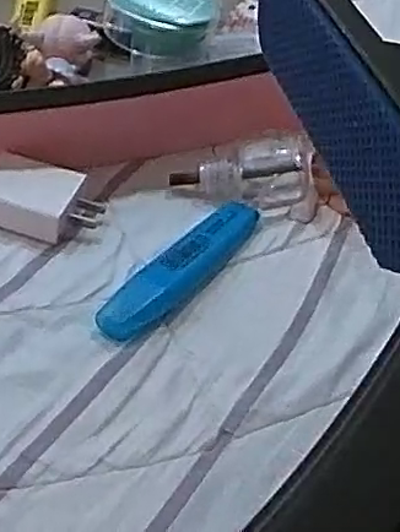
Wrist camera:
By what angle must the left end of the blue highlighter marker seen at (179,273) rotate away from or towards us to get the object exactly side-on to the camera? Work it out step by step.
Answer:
Ends: left (104,335); right (251,205)
Axis, right to left (right, down, forward): [-0.57, 0.57, -0.59]
Result: turn it 36 degrees away from us
